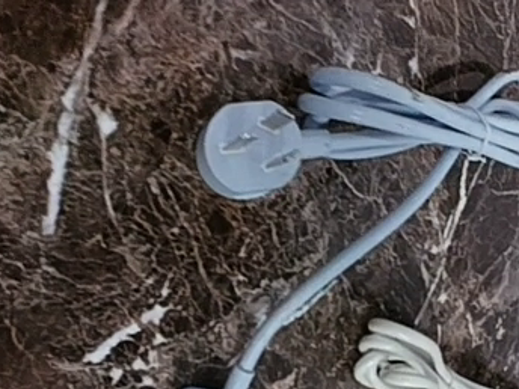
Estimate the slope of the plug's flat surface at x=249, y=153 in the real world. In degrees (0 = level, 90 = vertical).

24 deg

